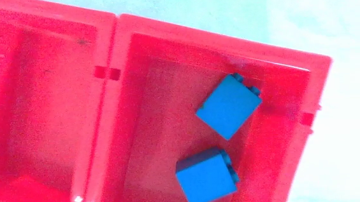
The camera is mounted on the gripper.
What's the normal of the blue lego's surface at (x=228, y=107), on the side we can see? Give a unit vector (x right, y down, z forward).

[-0.03, 0.01, -1.00]

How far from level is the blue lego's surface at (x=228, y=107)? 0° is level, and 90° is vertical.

1°.

